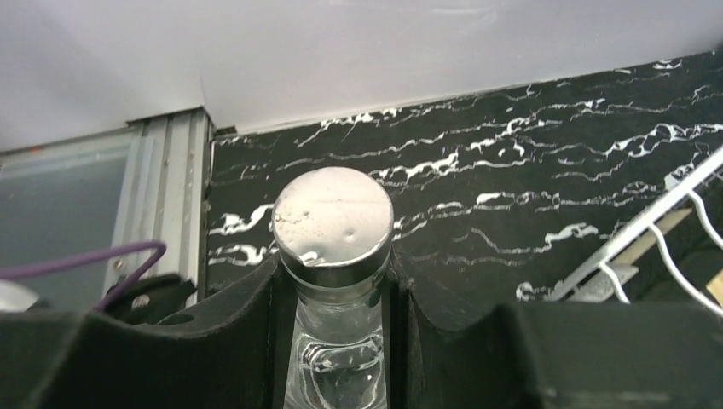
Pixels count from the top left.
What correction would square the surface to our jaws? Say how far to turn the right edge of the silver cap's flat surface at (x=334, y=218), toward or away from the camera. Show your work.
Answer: Normal (right, down, forward): (-0.04, -0.52, -0.85)
Line between the fingertips: (1.00, -0.01, 0.01)
Result: Turn it away from the camera by 3 degrees.
